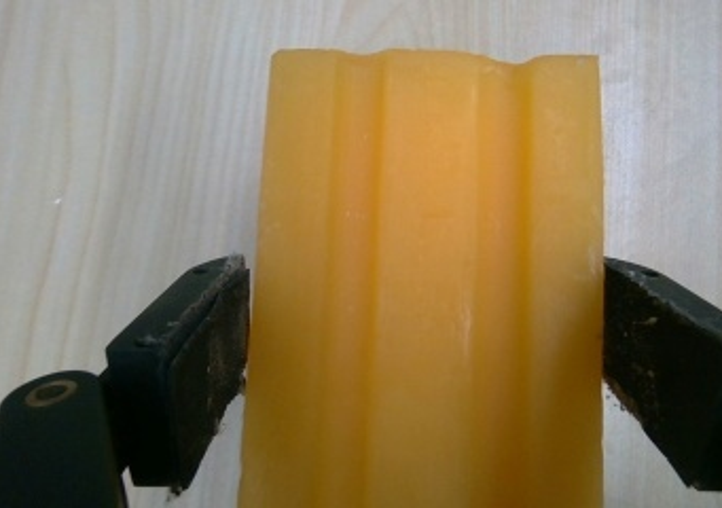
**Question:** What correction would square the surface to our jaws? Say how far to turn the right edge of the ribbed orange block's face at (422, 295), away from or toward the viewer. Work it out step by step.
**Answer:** Normal (right, down, forward): [-0.07, -0.10, -0.99]
Line between the fingertips: [1.00, 0.00, -0.03]
Result: turn it away from the viewer by 2 deg

